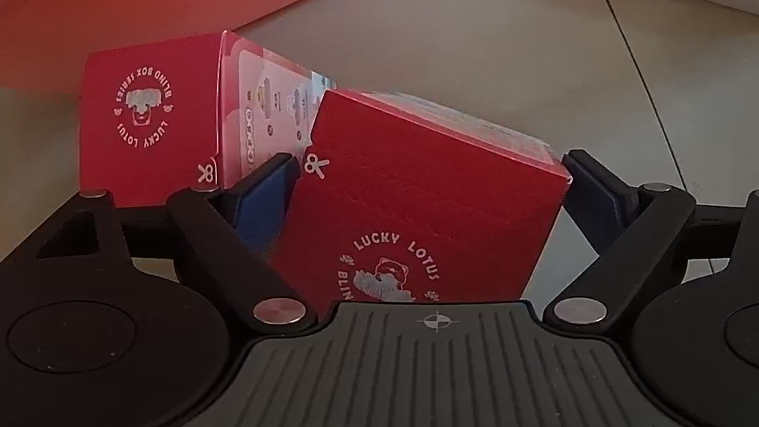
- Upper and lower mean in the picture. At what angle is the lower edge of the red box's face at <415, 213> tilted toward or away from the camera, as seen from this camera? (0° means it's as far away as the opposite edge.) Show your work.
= Normal (right, down, forward): x=-0.25, y=0.24, z=-0.94
Result: Away by 14 degrees
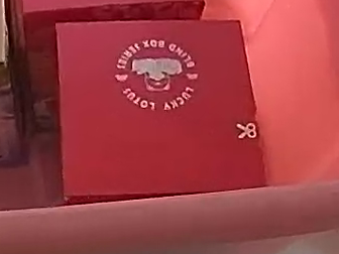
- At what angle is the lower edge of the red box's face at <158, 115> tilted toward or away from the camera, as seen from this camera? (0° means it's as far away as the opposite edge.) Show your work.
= Normal (right, down, forward): x=0.10, y=-0.42, z=-0.90
Result: Toward by 26 degrees
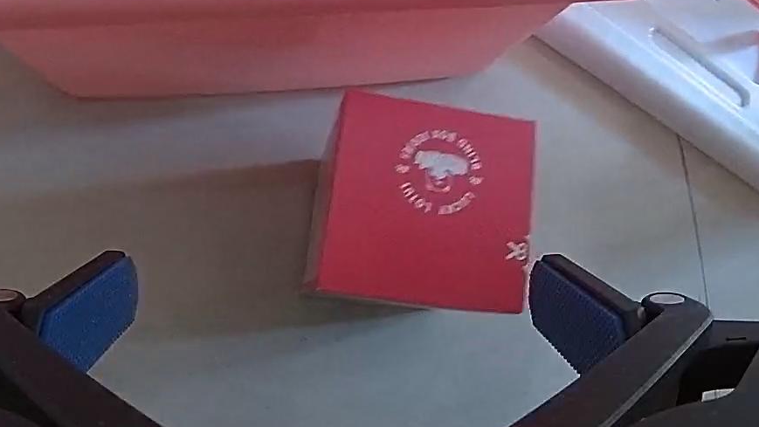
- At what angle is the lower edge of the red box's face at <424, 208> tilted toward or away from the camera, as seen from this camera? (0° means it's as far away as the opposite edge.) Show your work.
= Normal (right, down, forward): x=0.15, y=-0.13, z=-0.98
Result: Toward by 8 degrees
